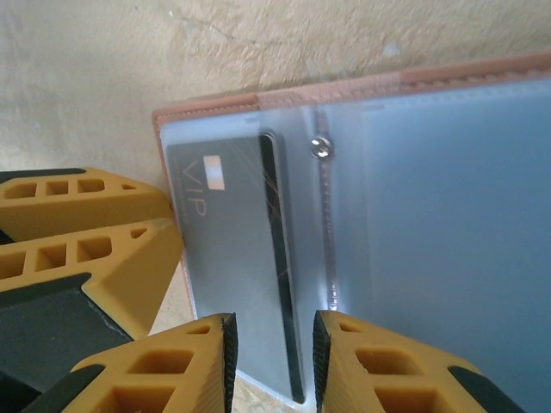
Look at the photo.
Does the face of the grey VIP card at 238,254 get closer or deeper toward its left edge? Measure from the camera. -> deeper
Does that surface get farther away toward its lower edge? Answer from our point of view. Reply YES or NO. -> YES
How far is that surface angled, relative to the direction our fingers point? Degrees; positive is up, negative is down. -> 6
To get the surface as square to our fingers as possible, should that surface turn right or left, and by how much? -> turn it 39° right
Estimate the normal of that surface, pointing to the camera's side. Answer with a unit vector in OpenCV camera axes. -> [-0.63, 0.28, -0.72]
